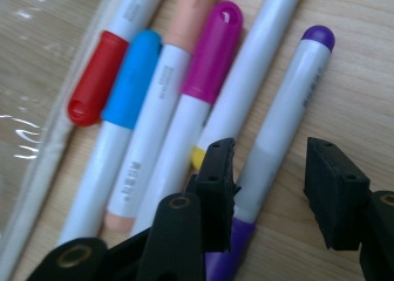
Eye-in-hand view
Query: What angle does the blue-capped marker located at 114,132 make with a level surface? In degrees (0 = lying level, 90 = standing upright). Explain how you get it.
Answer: Ends: upper 150,30; lower 75,245
Axis, lower to upper (right, down, forward): x=0.32, y=-0.94, z=-0.07
Up: x=-0.33, y=-0.07, z=-0.94
Result: 1°.
